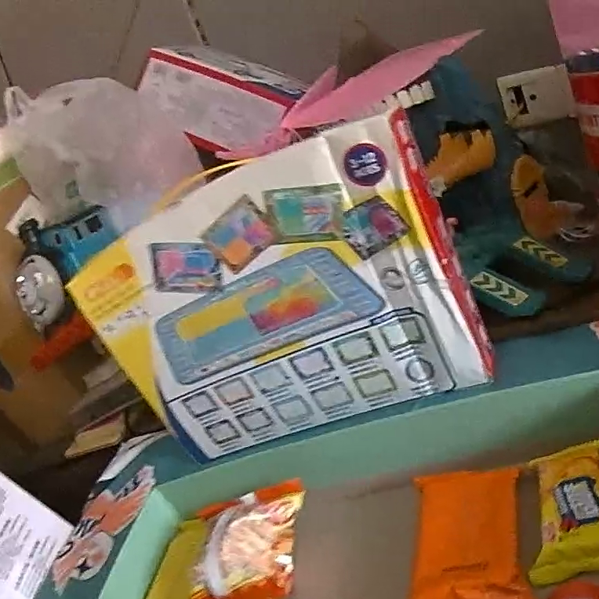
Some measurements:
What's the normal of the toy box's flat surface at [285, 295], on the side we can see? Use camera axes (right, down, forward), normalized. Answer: [-0.26, 0.49, -0.83]
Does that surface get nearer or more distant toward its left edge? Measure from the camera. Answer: more distant
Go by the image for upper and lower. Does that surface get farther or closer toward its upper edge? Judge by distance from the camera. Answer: closer
